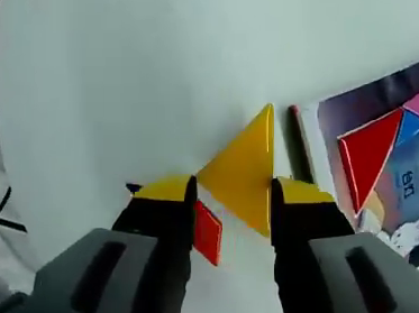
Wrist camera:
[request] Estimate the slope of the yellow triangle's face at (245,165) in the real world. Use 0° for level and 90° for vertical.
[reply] 2 degrees.
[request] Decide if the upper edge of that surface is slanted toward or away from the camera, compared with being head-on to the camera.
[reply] Toward.
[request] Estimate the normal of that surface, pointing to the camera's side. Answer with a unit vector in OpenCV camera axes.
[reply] (-0.12, 0.15, -0.98)
